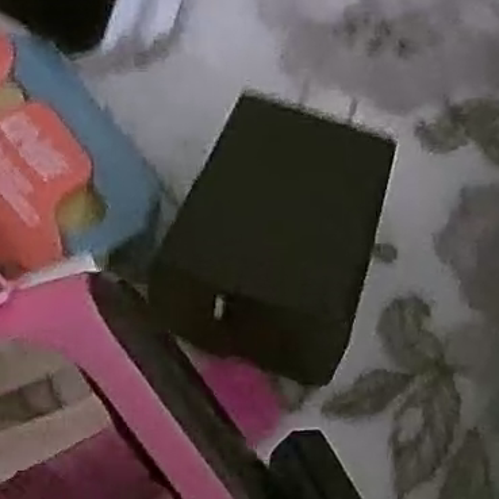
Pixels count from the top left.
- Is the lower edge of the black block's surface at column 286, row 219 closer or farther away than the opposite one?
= Closer.
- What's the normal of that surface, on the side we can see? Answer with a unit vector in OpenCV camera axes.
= (0.07, -0.50, -0.86)
